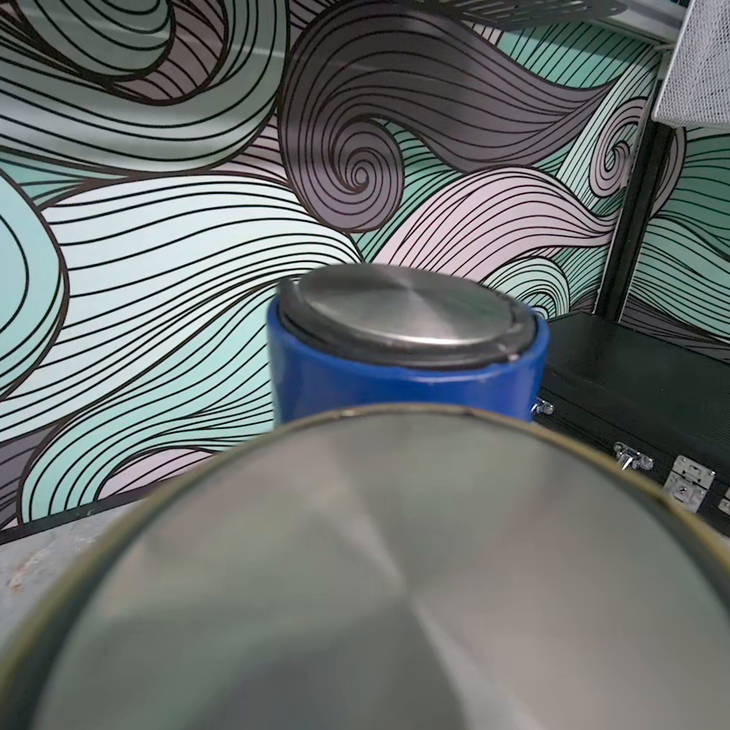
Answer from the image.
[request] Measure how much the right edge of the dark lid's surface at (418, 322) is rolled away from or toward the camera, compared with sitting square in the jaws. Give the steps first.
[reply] Normal (right, down, forward): (0.07, -0.84, -0.53)
Line between the fingertips: (1.00, -0.01, -0.09)
Result: 7° away from the camera.
